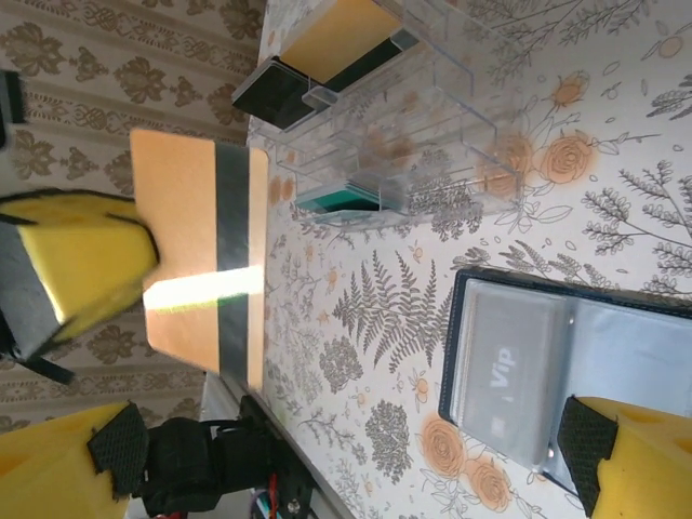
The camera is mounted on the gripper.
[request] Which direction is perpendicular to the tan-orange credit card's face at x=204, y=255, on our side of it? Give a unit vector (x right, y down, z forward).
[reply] [-0.43, 0.24, -0.87]
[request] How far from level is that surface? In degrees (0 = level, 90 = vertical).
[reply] 35 degrees.
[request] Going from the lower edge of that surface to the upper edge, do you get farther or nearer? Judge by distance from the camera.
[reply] Nearer.
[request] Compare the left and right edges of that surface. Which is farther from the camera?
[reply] Left.
